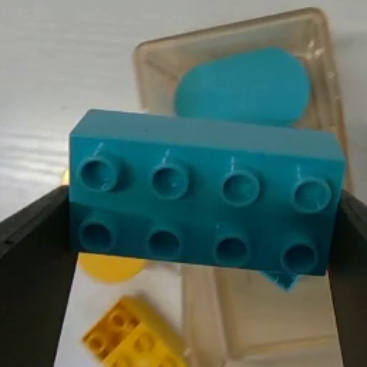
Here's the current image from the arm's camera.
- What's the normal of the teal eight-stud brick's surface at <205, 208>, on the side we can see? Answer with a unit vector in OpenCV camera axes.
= x=-0.09, y=0.41, z=-0.91
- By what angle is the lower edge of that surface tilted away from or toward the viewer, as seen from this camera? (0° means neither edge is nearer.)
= 27° away
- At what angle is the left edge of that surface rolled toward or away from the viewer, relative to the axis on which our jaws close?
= 1° away
